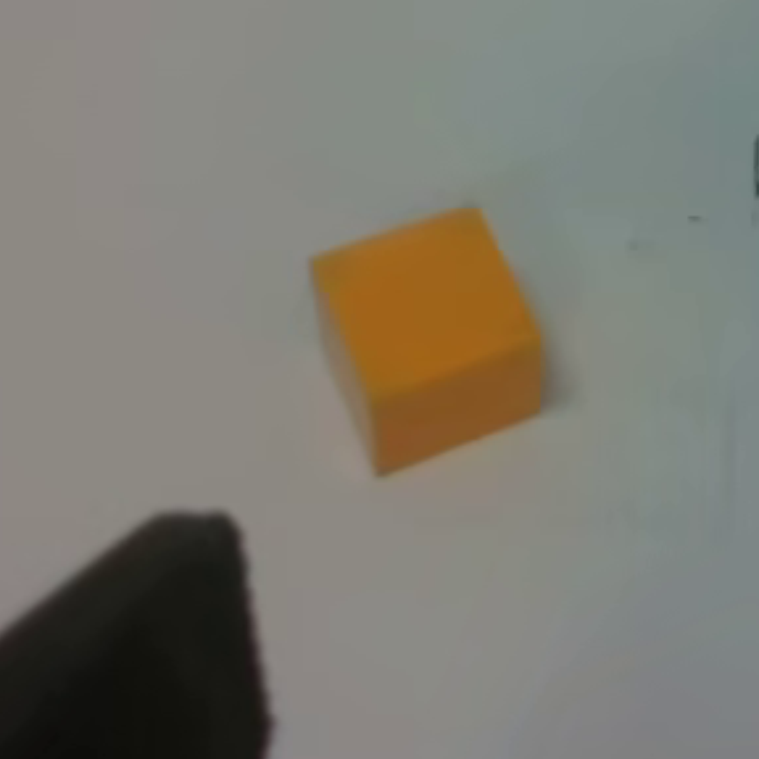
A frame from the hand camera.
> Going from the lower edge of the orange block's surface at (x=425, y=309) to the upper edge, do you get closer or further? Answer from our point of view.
further
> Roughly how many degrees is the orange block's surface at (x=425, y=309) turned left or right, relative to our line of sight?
2 degrees left
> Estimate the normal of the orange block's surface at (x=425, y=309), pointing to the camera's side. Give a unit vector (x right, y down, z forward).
x=-0.05, y=-0.49, z=-0.87
